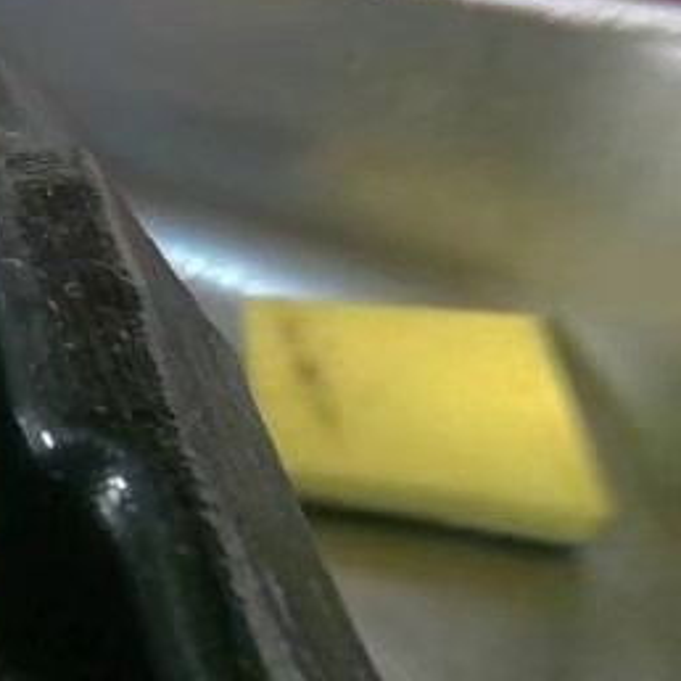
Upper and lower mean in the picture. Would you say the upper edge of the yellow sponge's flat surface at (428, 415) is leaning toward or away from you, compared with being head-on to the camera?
Away.

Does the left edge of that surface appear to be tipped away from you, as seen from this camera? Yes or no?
No.

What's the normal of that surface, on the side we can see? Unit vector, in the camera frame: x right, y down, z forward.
x=0.14, y=-0.49, z=-0.86

